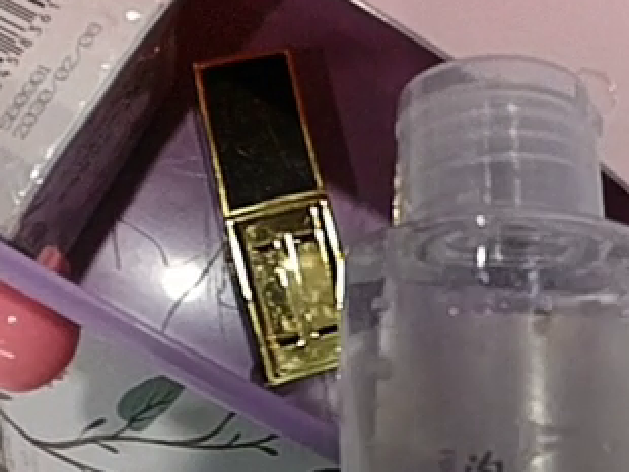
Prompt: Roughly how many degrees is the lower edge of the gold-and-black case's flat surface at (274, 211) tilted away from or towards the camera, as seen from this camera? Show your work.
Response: Normal (right, down, forward): x=0.18, y=-0.19, z=-0.97
Result: Towards by 13°.

